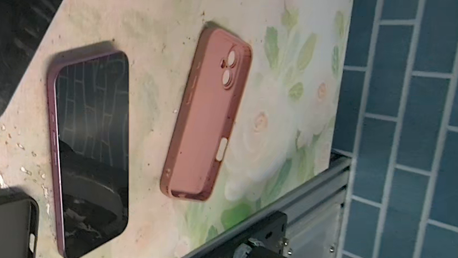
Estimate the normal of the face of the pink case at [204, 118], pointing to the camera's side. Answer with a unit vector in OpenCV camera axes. x=0.87, y=0.23, z=-0.43
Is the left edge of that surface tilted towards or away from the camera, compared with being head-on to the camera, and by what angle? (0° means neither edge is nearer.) towards by 61 degrees
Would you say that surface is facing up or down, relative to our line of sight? down
